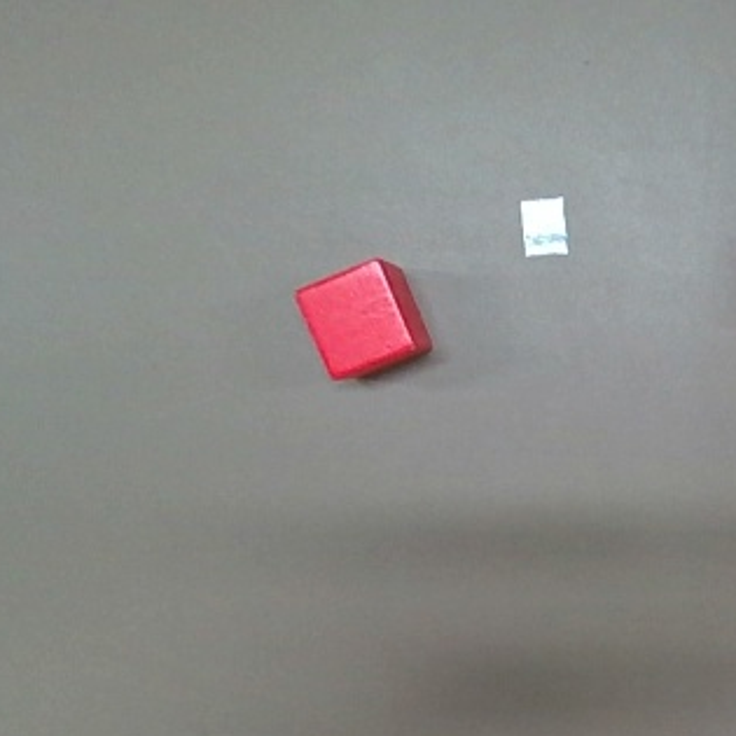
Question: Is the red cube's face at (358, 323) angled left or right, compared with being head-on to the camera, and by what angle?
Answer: 16° left

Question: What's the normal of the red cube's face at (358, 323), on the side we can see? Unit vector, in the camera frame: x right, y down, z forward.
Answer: [-0.27, 0.04, -0.96]

